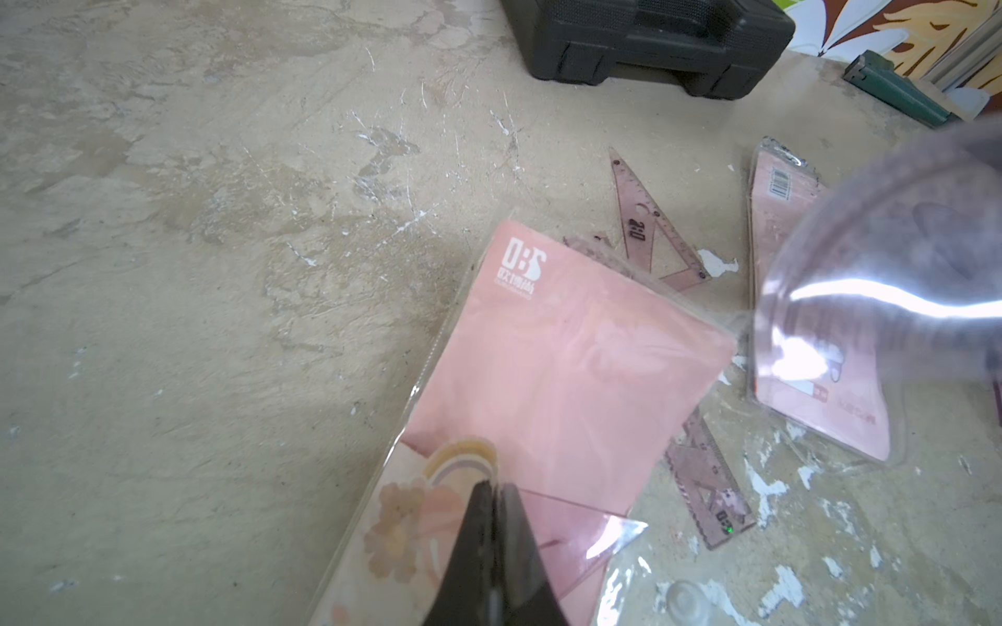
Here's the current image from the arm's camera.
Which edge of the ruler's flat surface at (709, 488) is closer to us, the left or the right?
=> Left
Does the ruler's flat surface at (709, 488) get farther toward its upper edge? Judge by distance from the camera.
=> Yes
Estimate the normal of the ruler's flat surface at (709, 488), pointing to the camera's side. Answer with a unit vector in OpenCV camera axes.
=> (0.21, -0.46, -0.86)
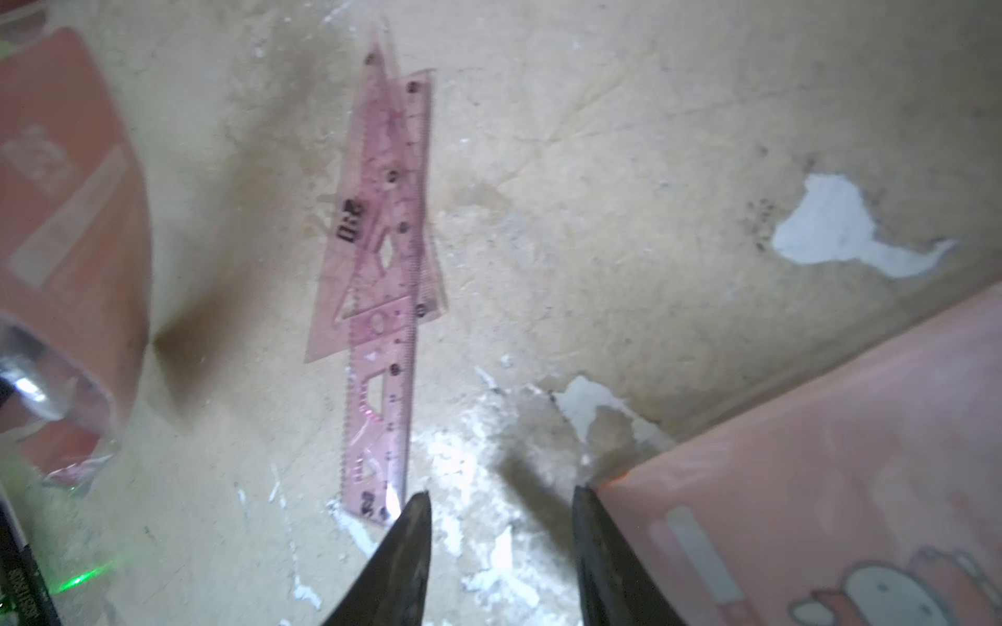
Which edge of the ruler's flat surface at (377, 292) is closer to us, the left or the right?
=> Right
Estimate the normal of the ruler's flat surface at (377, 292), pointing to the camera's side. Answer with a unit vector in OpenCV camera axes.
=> (-0.39, -0.04, -0.92)
